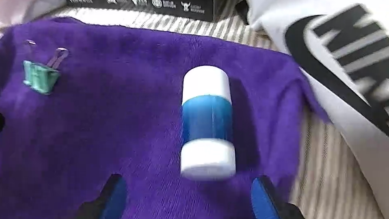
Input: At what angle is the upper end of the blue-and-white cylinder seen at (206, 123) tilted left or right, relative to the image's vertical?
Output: 1 deg left
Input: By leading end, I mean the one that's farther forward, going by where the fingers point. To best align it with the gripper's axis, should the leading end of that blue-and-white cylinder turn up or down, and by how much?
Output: turn it 46 deg down
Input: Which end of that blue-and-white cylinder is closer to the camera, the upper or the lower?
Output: the lower end
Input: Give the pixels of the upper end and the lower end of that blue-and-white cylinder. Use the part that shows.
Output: (205, 65) and (206, 180)
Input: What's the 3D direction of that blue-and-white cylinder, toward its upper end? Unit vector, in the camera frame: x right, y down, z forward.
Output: [0.01, -0.87, 0.50]
